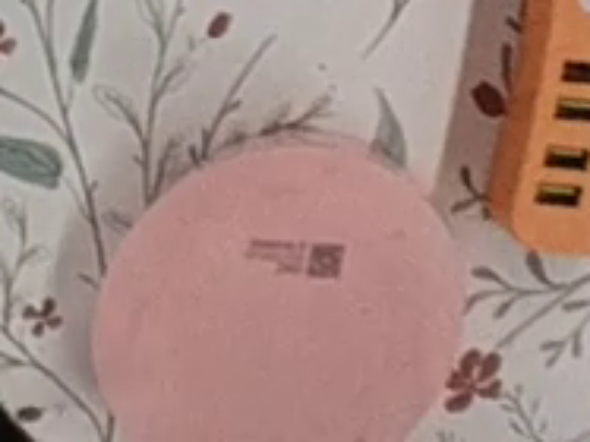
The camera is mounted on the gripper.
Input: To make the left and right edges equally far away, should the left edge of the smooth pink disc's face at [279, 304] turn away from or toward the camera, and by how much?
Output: 0°
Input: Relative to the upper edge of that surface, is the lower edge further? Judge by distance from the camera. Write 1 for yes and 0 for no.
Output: 1
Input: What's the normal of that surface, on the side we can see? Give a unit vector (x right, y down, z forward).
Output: [0.01, 0.22, -0.98]
